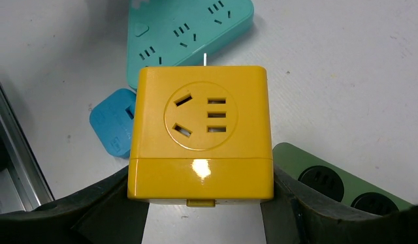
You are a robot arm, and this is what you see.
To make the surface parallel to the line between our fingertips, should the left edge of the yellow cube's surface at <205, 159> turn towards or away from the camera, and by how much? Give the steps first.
Normal (right, down, forward): x=-0.04, y=-0.30, z=-0.95
Line between the fingertips: x=1.00, y=0.00, z=-0.03
Result: turn it 1° towards the camera
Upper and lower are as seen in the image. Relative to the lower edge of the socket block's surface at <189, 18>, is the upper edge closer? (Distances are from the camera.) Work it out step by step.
Normal (right, down, forward): x=-0.07, y=-0.09, z=-0.99
Result: no
